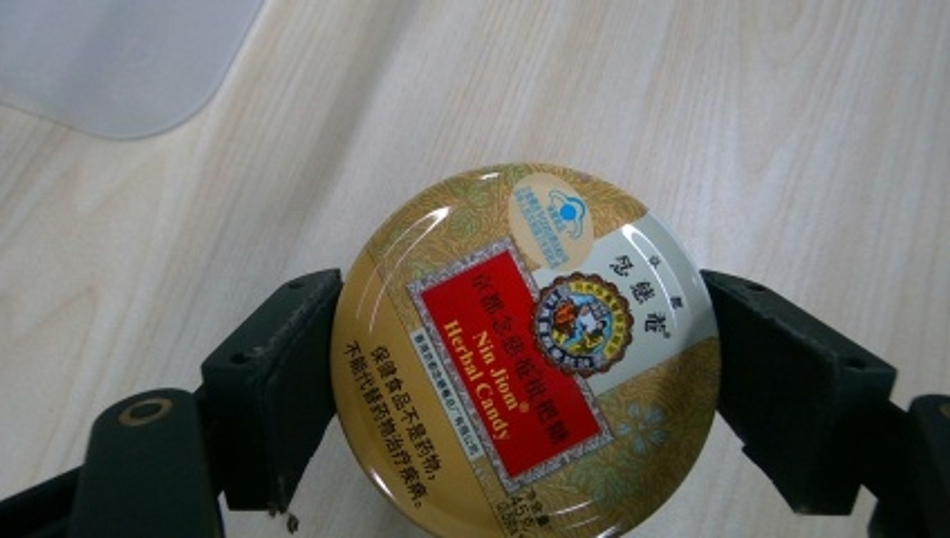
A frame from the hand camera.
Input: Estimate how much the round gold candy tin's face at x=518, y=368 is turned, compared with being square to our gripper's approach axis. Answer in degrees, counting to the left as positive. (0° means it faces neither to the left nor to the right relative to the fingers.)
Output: 2
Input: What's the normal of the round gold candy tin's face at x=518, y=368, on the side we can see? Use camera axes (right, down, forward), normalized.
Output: (-0.04, -0.06, -1.00)
